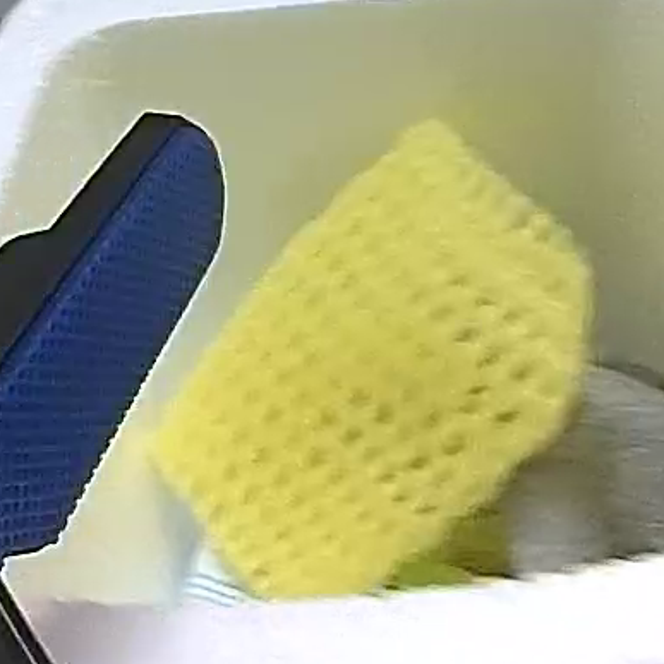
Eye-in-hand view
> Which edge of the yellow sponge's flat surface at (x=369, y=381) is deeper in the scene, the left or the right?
left
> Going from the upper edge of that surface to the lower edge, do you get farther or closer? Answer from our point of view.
closer
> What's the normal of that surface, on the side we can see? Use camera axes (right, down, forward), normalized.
x=-0.52, y=-0.27, z=-0.81
